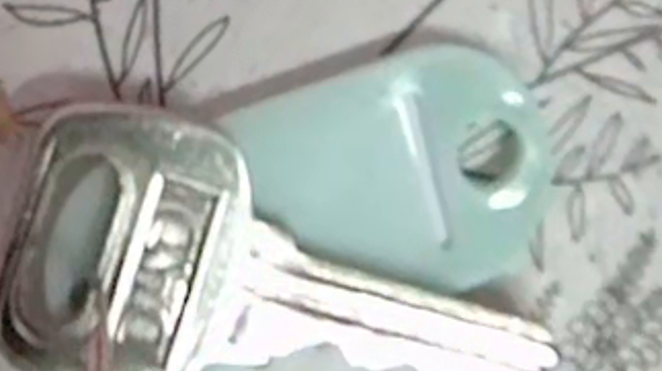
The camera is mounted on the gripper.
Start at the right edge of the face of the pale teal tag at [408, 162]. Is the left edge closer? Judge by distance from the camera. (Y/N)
Y
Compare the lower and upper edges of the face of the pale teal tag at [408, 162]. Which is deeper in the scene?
the lower edge
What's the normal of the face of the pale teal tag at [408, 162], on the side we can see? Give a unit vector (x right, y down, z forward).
[0.30, 0.30, -0.90]
